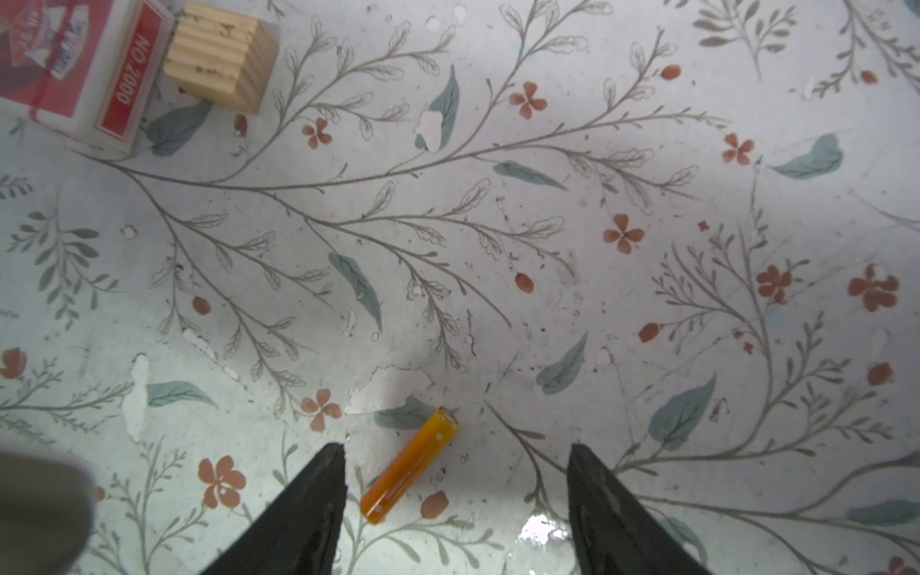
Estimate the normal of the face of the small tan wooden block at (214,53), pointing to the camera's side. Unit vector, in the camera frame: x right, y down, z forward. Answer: (-0.02, -0.04, -1.00)
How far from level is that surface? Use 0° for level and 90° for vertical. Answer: 1°
